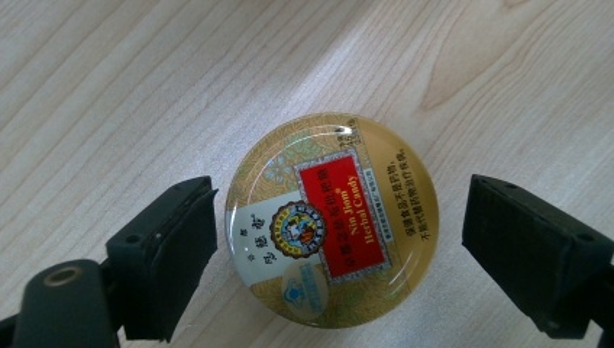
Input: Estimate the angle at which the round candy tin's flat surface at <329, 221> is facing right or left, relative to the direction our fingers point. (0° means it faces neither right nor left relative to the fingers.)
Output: right by 1 deg
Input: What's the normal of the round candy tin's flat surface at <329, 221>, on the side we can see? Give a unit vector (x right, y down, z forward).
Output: (0.02, -0.04, -1.00)
